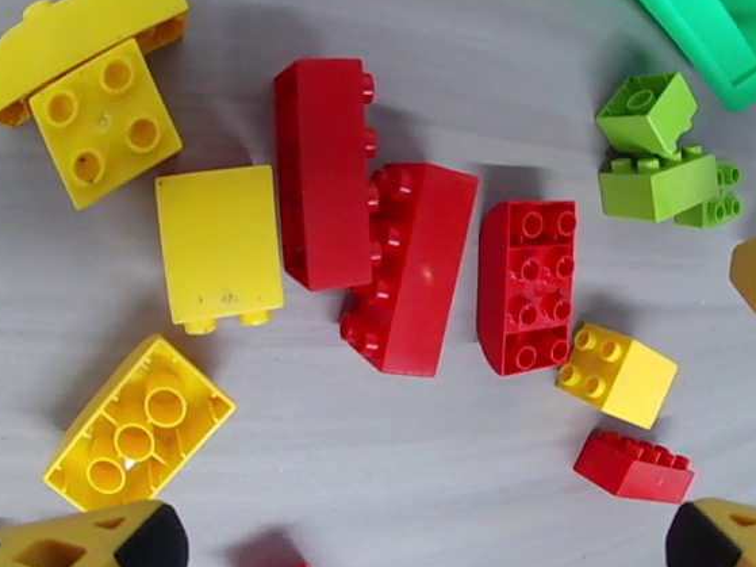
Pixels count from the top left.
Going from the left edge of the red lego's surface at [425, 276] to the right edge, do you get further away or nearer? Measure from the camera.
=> further away
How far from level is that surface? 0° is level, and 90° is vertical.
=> 0°
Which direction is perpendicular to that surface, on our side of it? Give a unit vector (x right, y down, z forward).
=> (0.39, 0.16, -0.91)
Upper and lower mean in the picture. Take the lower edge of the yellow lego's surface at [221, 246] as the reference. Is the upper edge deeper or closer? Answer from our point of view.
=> closer
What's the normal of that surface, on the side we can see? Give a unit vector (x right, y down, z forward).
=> (0.35, 0.21, -0.91)
